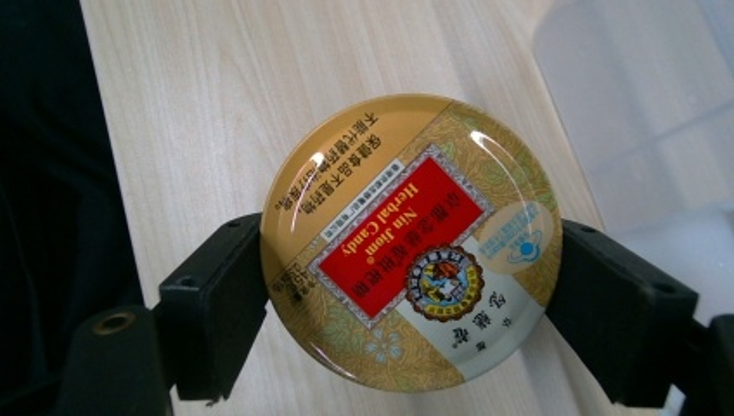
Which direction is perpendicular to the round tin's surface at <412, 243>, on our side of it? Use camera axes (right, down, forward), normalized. (-0.02, 0.06, -1.00)
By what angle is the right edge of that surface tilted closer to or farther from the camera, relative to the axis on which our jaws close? 2° closer
